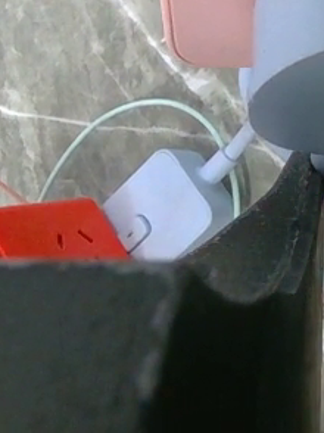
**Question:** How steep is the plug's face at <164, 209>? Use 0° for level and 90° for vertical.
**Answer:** 3°

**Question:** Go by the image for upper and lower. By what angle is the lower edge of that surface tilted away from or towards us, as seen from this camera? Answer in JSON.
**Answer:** {"direction": "away", "degrees": 3}

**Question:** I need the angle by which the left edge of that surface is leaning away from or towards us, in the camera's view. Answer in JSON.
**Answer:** {"direction": "away", "degrees": 31}

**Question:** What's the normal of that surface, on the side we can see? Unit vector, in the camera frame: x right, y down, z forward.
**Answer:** x=-0.52, y=0.05, z=-0.85

